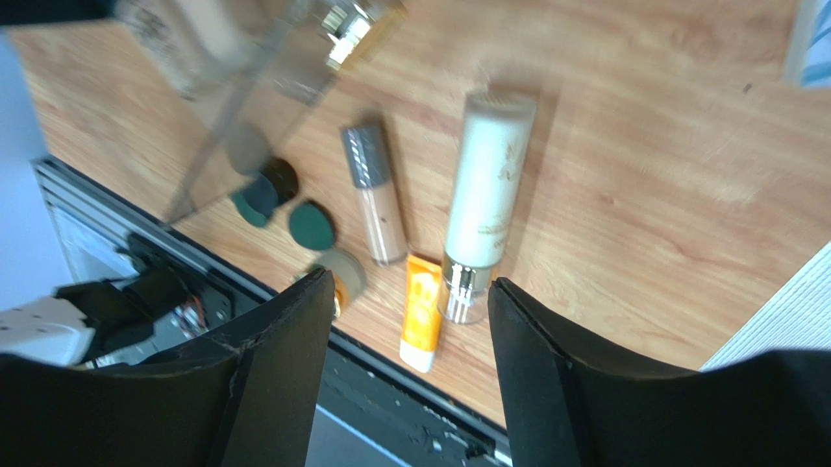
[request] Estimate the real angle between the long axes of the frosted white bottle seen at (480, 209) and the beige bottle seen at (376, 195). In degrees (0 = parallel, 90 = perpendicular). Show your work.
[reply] Ends: lower (459, 323); upper (502, 91)
Axis, upper to lower (right, down, forward): (-0.09, 0.85, 0.51)
Other ends: upper (360, 125); lower (392, 264)
Other axis, lower to upper: (-0.18, -0.90, -0.40)
Result: 17 degrees
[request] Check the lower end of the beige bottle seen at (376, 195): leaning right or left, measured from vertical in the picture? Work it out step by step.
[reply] Ends: lower (392, 264); upper (360, 125)
Result: right
